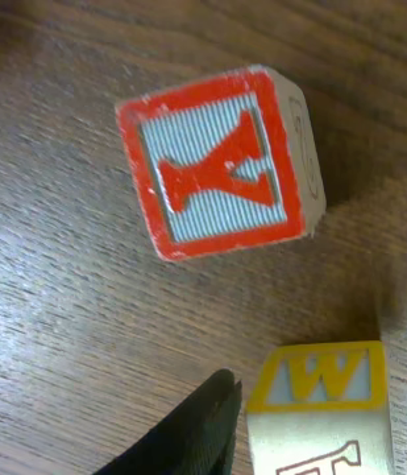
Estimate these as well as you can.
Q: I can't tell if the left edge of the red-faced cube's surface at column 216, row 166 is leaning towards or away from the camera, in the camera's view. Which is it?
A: Away from the camera
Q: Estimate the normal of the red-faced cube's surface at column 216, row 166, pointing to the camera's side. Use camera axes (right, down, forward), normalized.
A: [-0.37, 0.22, -0.90]
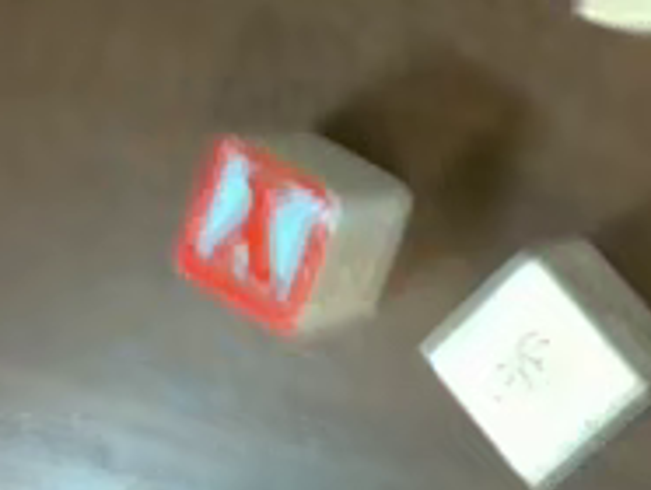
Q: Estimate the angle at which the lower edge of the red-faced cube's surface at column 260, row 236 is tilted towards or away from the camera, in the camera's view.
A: Away from the camera by 6 deg
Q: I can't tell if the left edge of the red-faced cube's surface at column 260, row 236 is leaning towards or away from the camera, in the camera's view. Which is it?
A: Away from the camera
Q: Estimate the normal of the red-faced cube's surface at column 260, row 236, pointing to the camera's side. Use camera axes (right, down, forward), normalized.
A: [-0.51, 0.10, -0.85]
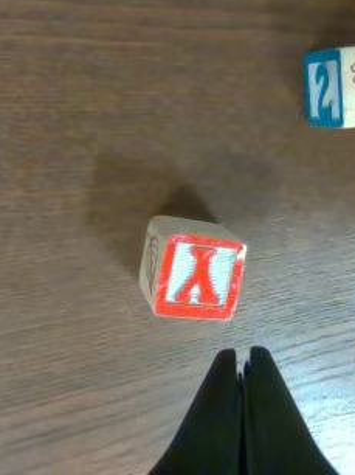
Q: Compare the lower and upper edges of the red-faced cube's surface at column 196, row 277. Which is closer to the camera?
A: The upper edge
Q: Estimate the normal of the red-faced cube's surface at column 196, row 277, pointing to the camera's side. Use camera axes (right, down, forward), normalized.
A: [0.21, 0.25, -0.94]
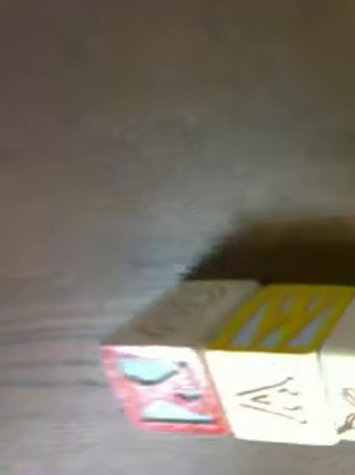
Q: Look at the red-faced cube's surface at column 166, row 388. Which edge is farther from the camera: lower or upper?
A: The lower edge
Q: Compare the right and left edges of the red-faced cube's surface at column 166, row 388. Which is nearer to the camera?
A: The right edge
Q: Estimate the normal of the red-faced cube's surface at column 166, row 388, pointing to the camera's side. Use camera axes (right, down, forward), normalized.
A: [-0.62, 0.39, -0.68]
